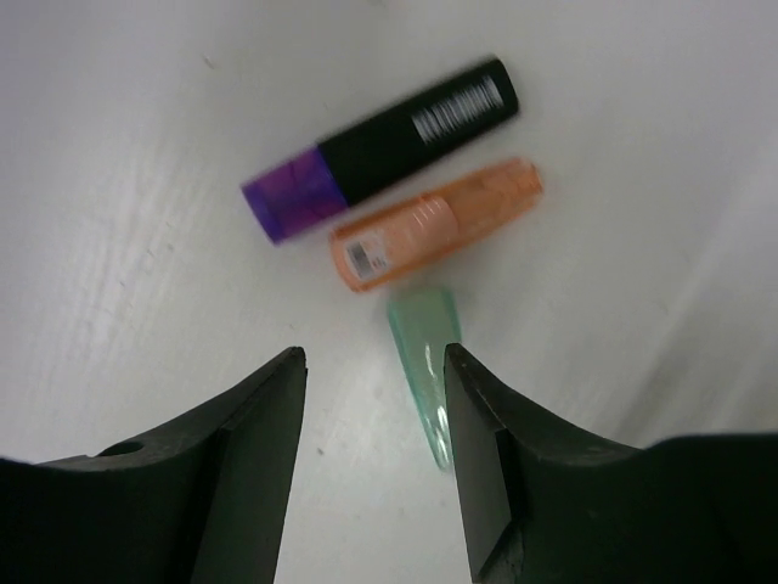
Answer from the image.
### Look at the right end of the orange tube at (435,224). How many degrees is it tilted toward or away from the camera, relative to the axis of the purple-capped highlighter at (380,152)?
away from the camera by 1 degree

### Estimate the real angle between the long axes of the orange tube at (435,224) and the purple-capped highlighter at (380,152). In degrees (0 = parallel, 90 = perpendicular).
4 degrees

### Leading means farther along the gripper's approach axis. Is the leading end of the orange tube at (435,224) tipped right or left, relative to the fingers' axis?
right

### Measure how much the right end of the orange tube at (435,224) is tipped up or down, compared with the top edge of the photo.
up by 25 degrees

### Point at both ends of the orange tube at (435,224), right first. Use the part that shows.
(539,176) and (337,269)

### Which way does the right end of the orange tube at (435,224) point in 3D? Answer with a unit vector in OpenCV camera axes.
(0.91, -0.42, -0.01)

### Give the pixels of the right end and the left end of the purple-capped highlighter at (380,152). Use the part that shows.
(509,79) and (258,220)

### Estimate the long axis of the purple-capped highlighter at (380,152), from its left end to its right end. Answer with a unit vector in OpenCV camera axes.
(0.87, -0.48, -0.04)

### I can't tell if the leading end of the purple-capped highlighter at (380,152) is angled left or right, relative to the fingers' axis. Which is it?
right

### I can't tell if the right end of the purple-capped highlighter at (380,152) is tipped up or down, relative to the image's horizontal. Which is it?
up

